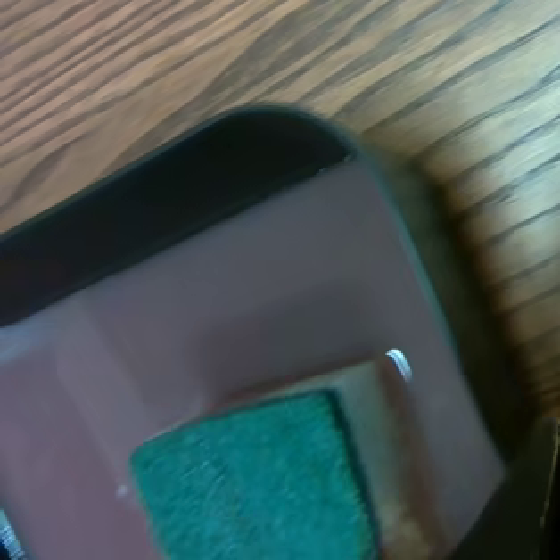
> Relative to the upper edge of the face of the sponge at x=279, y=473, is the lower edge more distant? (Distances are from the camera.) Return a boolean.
true
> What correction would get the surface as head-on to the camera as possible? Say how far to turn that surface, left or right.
turn it 36 degrees right
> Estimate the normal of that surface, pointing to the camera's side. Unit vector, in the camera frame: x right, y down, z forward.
x=-0.57, y=0.17, z=-0.81
